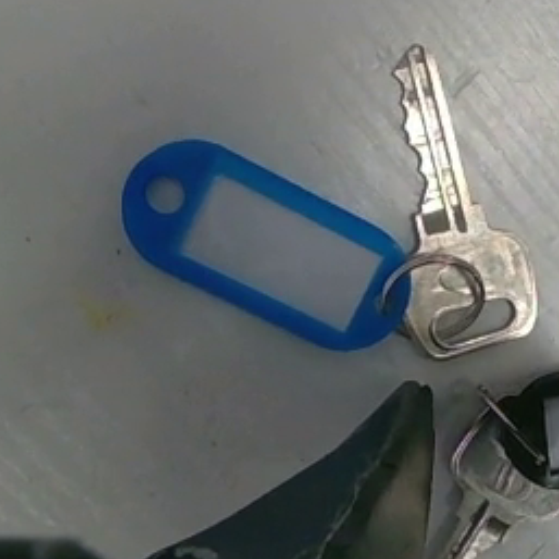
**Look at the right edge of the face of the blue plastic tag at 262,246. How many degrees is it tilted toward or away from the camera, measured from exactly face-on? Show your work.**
Normal (right, down, forward): x=-0.05, y=0.13, z=-0.99
Result: toward by 4 degrees

